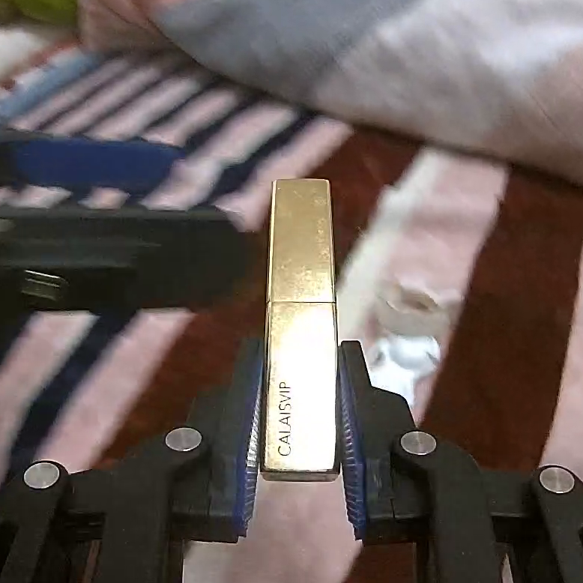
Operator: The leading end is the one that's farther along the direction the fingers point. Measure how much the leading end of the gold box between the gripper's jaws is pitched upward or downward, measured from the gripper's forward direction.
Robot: up by 40 deg
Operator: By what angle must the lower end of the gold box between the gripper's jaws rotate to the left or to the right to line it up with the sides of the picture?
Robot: turn it left by 2 deg
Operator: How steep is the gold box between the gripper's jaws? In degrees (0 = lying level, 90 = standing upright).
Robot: 7 deg
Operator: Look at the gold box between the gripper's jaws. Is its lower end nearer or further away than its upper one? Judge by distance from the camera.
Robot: nearer
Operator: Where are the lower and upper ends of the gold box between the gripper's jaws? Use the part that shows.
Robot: (x=305, y=482) and (x=295, y=180)
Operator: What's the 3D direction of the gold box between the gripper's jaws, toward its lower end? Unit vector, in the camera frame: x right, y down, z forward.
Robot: [0.02, 0.88, -0.48]
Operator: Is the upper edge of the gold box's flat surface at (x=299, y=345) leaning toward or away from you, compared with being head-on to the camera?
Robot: away
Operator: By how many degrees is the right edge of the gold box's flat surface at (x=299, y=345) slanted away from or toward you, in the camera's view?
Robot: away by 1 deg
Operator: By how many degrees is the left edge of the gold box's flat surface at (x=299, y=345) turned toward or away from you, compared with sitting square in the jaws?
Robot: away by 1 deg
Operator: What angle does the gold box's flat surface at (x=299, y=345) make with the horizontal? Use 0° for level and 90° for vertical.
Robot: 9 deg
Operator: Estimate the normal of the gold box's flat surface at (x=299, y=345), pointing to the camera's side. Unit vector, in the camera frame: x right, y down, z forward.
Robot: [0.00, -0.48, -0.88]
